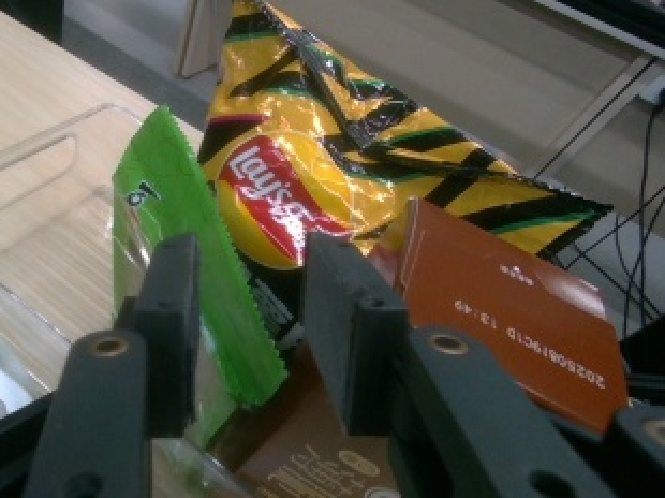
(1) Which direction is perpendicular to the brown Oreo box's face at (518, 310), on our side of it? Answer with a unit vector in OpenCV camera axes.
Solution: (0.41, -0.62, -0.67)
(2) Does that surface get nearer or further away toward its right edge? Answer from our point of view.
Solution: further away
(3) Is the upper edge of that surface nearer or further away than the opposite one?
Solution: further away
